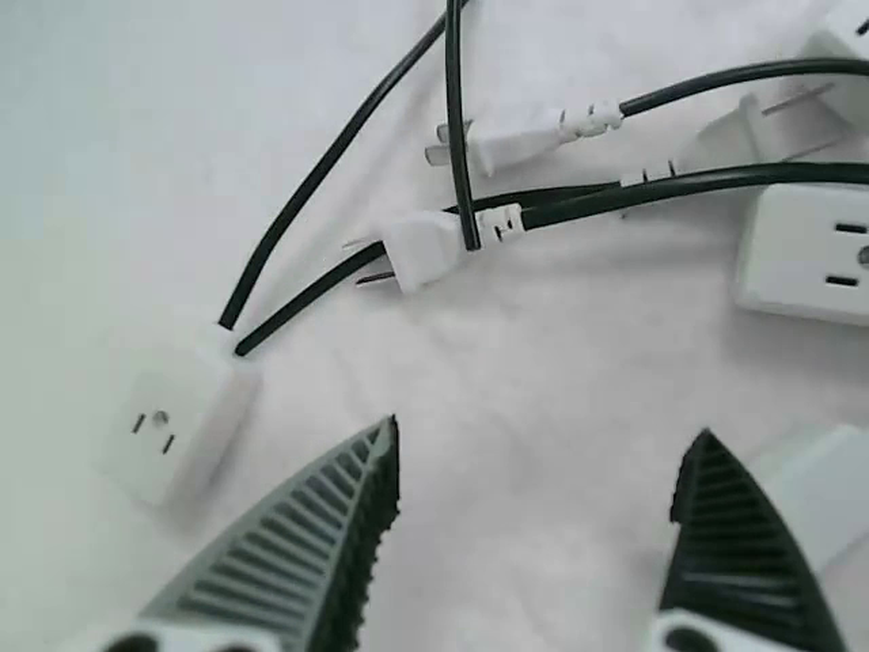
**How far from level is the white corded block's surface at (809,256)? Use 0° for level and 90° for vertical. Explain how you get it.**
Normal (right, down, forward): x=-0.30, y=-0.01, z=-0.96
Up: x=-0.31, y=-0.05, z=-0.95
Result: 2°

